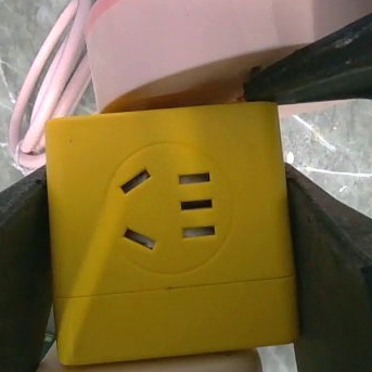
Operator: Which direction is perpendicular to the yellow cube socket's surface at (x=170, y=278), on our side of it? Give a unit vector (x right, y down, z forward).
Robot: (0.02, 0.02, -1.00)
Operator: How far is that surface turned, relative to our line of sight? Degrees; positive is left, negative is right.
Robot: 0
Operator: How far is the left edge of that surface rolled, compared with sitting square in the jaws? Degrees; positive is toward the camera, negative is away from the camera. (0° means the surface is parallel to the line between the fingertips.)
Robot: 2
